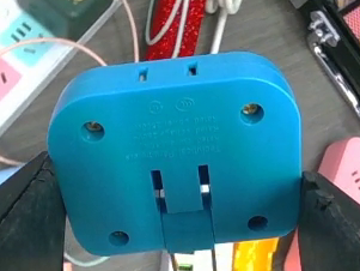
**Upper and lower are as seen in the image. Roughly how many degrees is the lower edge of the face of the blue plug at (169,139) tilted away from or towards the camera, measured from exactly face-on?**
33 degrees away from the camera.

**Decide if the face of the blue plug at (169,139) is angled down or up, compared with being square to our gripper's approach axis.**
Up.

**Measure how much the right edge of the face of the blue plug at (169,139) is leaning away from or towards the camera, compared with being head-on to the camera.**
1 degree towards the camera.

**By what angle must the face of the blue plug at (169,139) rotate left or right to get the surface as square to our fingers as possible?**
Turn it 2 degrees left.

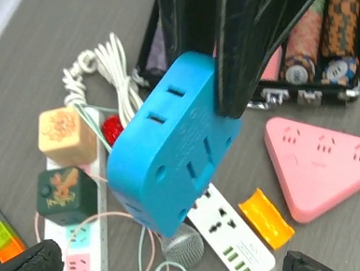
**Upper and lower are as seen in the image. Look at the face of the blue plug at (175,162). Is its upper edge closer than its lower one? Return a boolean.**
True

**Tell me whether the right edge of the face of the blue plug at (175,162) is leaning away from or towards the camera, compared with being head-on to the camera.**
Away from the camera.

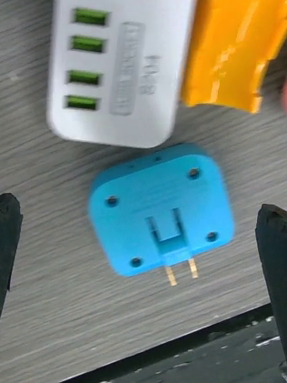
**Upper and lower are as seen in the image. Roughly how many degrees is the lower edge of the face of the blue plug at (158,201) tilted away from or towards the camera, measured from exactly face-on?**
26 degrees away from the camera.

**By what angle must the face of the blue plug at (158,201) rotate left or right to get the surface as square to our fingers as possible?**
Turn it 7 degrees left.

